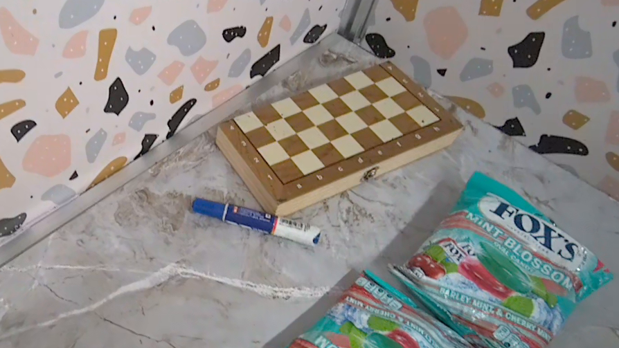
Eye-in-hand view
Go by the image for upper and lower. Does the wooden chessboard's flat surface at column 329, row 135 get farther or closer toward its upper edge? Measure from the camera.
Farther.
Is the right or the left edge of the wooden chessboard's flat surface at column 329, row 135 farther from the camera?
Right.
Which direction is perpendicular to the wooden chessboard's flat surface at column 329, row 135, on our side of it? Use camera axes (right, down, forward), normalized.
[0.26, -0.64, -0.73]
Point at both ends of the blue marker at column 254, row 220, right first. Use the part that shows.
column 319, row 238 and column 192, row 203
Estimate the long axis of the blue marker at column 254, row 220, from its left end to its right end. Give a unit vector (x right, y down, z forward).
[0.97, 0.25, 0.07]
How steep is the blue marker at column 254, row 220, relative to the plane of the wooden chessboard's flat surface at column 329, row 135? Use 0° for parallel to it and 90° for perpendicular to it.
2°.
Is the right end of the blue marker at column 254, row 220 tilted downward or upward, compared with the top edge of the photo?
Down.
